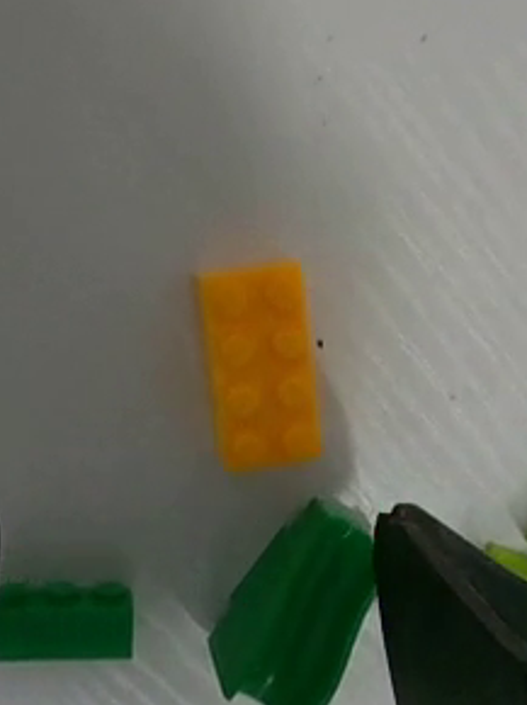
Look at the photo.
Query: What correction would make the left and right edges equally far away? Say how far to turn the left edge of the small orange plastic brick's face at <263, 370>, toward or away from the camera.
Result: turn it 5° away from the camera
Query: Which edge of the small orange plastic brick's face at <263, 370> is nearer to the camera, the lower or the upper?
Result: upper
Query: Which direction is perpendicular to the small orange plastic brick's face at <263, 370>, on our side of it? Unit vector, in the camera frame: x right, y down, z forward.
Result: x=0.08, y=0.18, z=-0.98
